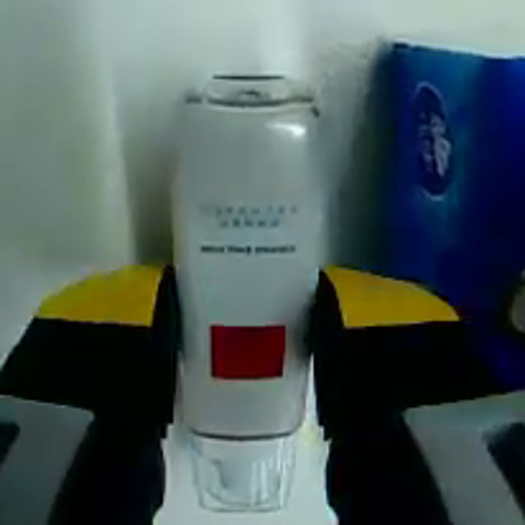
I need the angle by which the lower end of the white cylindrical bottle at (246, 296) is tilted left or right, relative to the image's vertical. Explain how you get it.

Ends: lower (234, 510); upper (254, 77)
Result: left by 3 degrees

